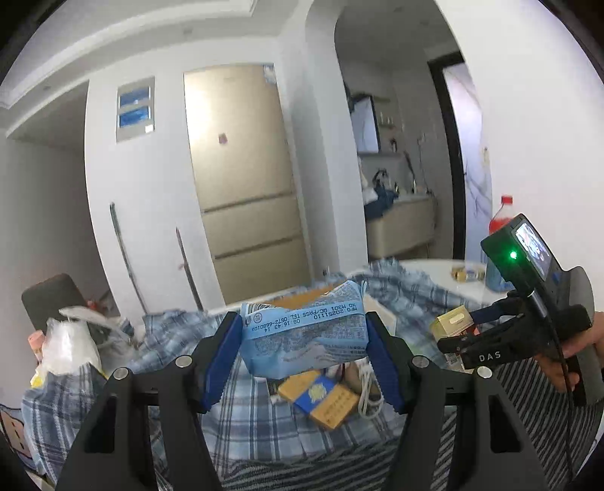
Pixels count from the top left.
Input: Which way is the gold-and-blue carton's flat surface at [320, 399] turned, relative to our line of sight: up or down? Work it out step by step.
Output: Normal (right, down, forward): x=-0.10, y=-0.85, z=-0.51
Result: up
